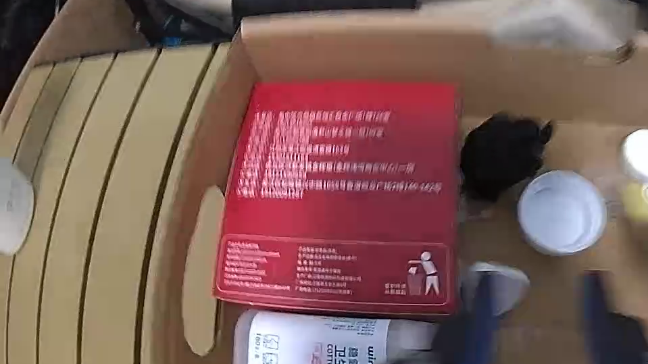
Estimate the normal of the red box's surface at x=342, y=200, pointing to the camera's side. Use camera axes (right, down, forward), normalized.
[-0.25, -0.43, -0.87]
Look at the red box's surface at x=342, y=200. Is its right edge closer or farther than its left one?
closer
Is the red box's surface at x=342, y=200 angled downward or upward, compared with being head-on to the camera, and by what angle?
upward by 23 degrees
